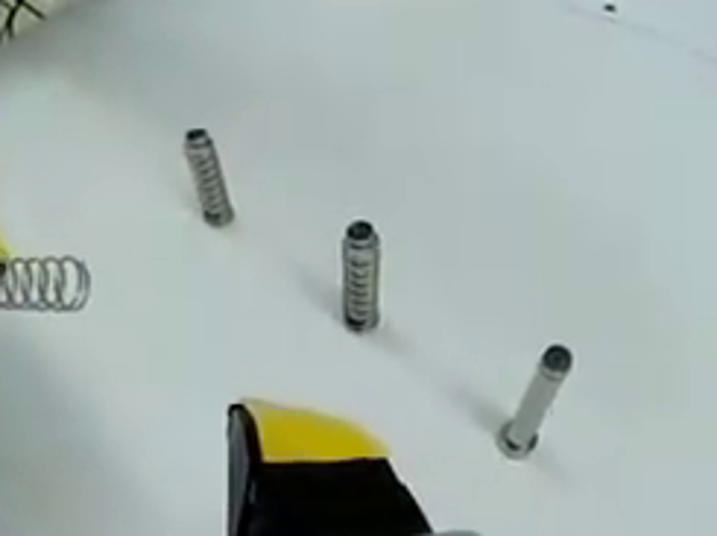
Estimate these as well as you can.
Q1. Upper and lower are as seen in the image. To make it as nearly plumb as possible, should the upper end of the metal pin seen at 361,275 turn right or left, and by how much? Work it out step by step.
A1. Ends: upper 360,221; lower 361,329
Axis, lower to upper (right, down, forward): (-0.03, -0.64, -0.77)
Up: (-0.03, -0.65, -0.76)
Result: 0°

